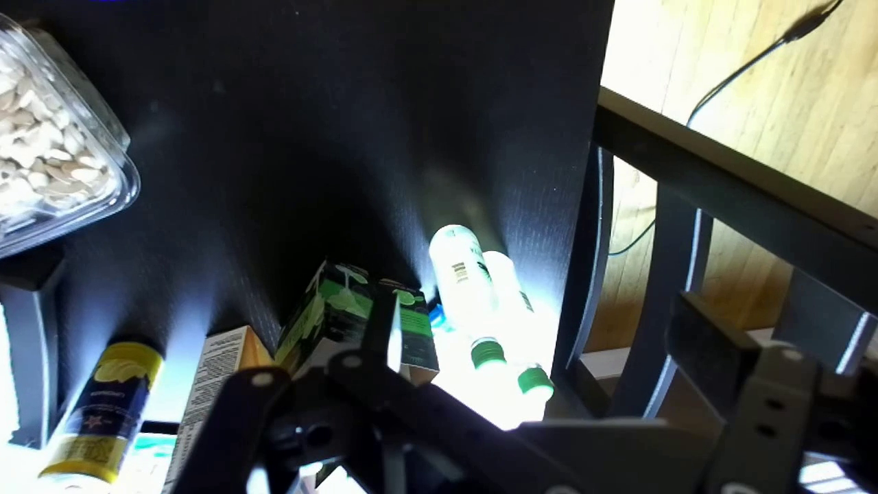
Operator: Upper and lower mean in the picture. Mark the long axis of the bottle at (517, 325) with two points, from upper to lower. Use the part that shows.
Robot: (497, 249) and (538, 405)
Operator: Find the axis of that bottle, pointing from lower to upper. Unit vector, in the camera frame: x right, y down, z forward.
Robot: [-0.09, -0.65, 0.75]
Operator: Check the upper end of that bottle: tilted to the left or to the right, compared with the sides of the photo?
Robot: to the left
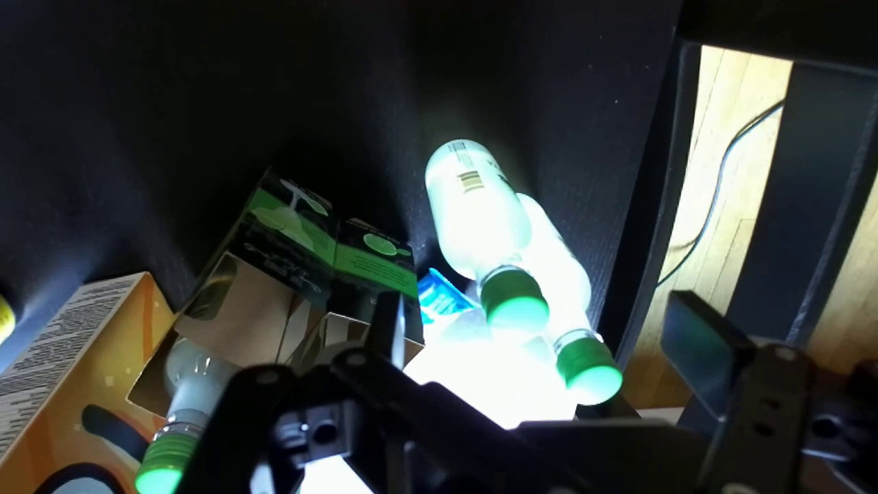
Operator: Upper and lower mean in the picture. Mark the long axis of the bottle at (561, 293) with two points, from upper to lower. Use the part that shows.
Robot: (529, 190) and (596, 404)
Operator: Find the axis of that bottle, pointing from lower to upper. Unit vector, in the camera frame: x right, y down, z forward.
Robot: [-0.01, -0.60, 0.80]
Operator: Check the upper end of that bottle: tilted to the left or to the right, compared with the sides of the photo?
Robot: to the left
